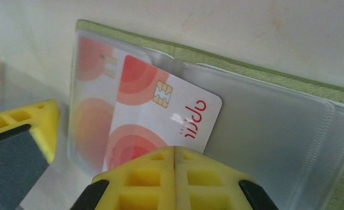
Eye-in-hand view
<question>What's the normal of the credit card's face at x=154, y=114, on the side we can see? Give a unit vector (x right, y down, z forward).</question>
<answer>[-0.49, 0.22, -0.84]</answer>
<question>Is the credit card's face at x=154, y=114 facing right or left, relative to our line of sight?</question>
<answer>Left.</answer>
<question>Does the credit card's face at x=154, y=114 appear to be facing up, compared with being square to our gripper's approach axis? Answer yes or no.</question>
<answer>Yes.</answer>
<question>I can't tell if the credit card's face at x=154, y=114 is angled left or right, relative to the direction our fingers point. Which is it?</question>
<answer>Left.</answer>
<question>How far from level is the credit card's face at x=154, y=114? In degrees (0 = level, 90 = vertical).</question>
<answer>1 degree.</answer>
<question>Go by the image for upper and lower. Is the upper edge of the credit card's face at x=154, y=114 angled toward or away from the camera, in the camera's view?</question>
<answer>Toward the camera.</answer>
